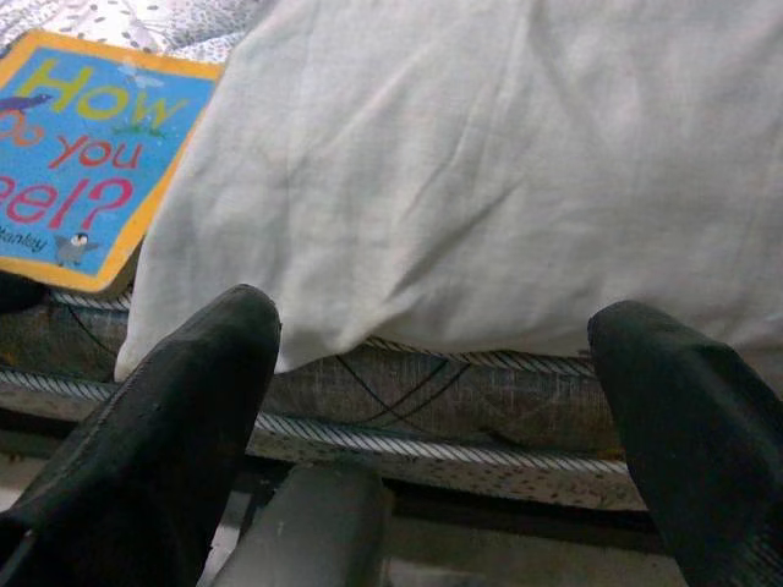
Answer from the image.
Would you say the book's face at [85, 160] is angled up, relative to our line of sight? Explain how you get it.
Normal (right, down, forward): [0.04, -0.52, -0.86]
Result: Yes
